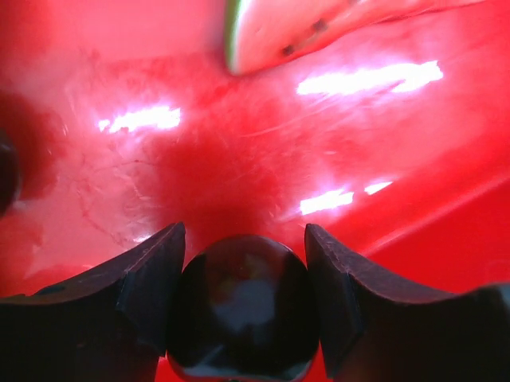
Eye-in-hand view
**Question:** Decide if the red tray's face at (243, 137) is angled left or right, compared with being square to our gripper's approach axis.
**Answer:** right

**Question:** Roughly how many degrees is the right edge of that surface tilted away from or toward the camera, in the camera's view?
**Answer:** away by 7 degrees

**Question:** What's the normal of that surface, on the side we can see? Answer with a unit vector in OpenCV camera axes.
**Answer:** x=0.15, y=0.27, z=-0.95

